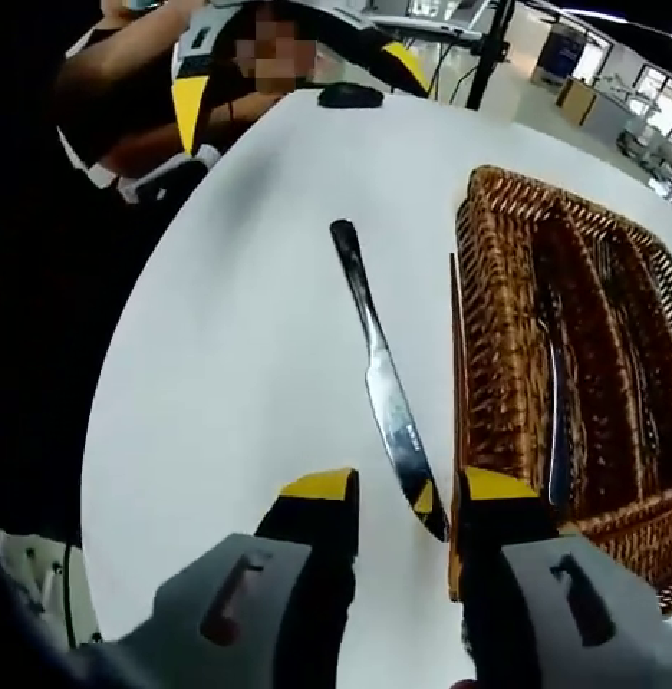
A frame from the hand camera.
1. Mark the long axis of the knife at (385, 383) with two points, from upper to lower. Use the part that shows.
(341, 219) and (436, 543)
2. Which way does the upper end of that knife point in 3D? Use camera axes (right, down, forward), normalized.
[-0.19, -0.88, 0.44]
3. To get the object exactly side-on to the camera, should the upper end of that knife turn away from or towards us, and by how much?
turn it 23° towards us
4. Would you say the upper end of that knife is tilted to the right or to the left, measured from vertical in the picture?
to the left
